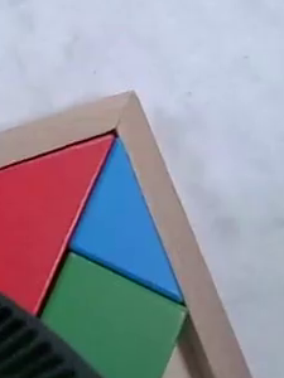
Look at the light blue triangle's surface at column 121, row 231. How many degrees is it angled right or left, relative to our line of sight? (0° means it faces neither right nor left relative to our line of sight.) Right by 21 degrees.
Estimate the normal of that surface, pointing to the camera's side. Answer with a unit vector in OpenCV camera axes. [0.39, -0.20, -0.90]
